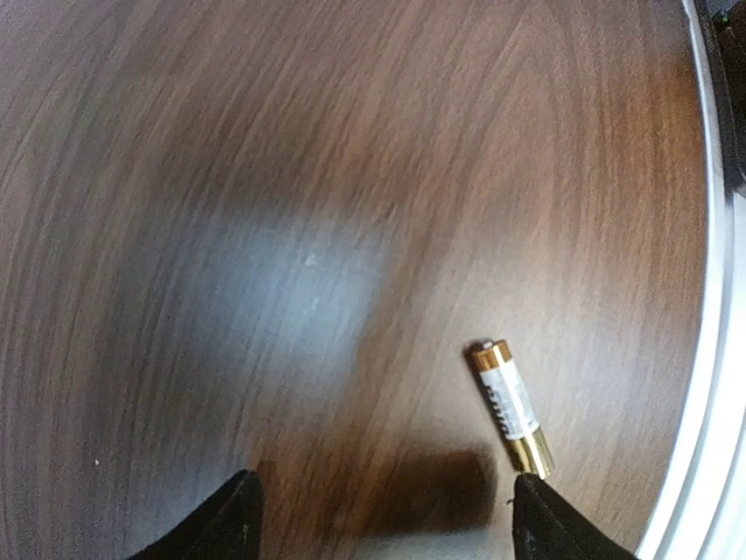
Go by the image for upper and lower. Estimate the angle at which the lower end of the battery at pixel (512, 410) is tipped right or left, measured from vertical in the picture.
22 deg right.
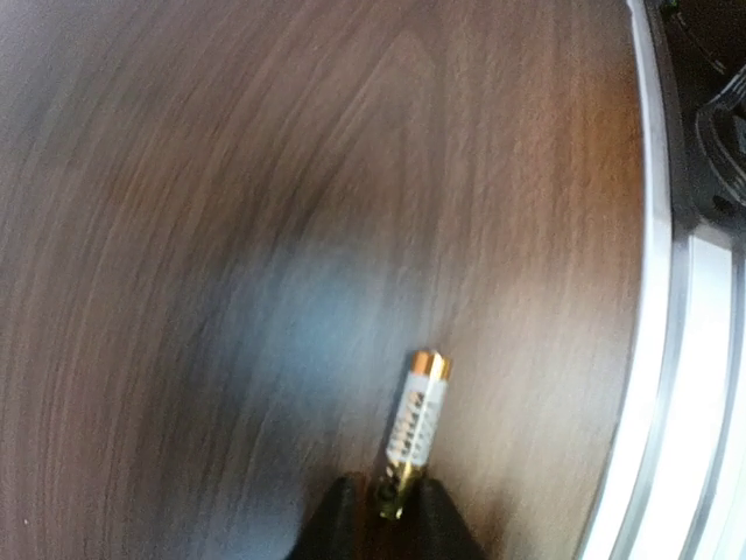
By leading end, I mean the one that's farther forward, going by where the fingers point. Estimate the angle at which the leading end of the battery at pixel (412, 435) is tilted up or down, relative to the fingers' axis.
58 deg up.
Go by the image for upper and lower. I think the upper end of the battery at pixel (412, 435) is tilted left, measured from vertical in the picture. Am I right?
No.
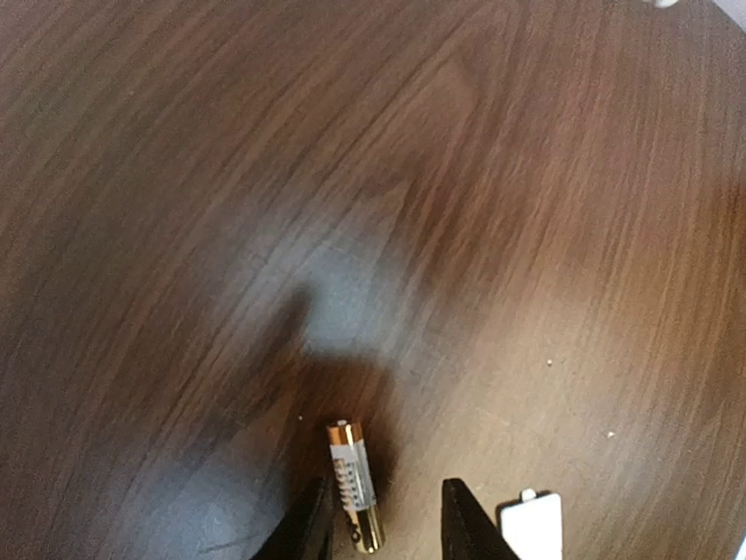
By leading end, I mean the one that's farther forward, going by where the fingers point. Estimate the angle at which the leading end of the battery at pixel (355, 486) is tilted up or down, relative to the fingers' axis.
63 deg up.
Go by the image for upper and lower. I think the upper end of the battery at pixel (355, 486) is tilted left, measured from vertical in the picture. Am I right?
Yes.
